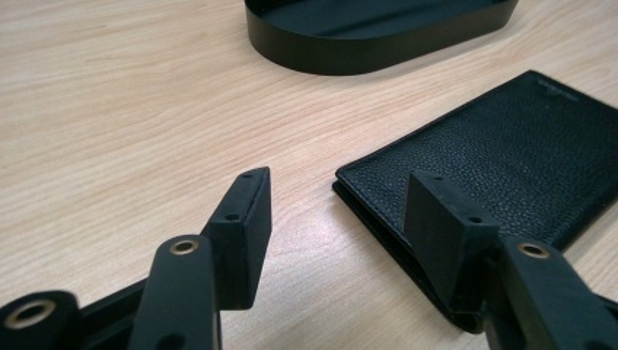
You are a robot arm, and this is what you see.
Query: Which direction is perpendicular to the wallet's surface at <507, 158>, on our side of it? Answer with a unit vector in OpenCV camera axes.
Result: [0.01, -0.65, -0.76]
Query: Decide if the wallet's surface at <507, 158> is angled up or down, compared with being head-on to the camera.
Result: Up.
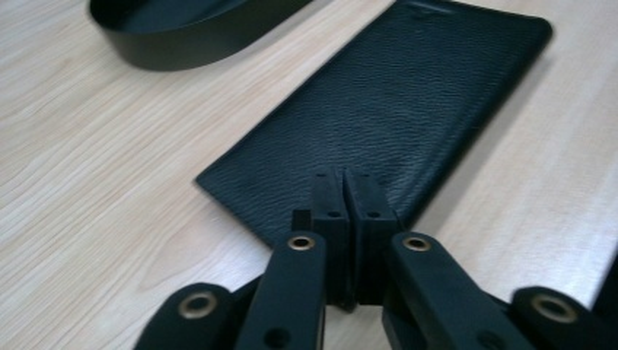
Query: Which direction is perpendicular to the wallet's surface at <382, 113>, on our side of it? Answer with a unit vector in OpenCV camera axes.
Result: [-0.17, -0.55, -0.81]
